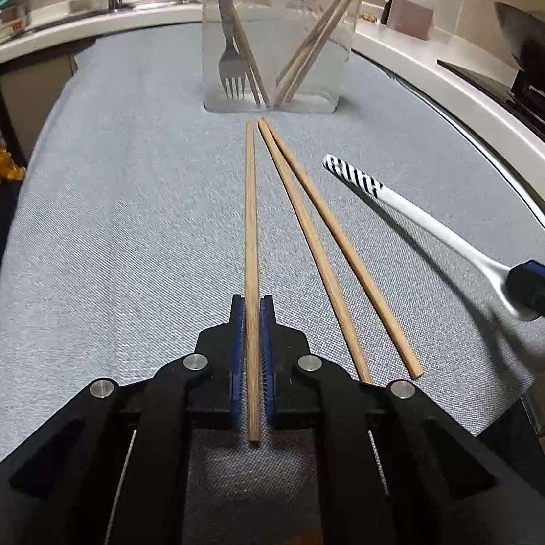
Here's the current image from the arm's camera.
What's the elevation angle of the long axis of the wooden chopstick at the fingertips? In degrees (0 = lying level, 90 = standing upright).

1 deg

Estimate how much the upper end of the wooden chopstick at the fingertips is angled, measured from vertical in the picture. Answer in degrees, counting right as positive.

-1

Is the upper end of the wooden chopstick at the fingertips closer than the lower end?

No

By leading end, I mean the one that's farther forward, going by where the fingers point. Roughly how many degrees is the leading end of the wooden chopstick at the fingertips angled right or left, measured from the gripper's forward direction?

Left by 1 deg

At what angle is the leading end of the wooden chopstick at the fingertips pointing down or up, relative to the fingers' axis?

Up by 32 deg

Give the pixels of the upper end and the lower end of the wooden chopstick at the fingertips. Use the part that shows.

(250, 120) and (254, 444)

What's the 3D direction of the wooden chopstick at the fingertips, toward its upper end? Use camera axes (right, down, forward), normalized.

x=-0.05, y=-0.82, z=0.56

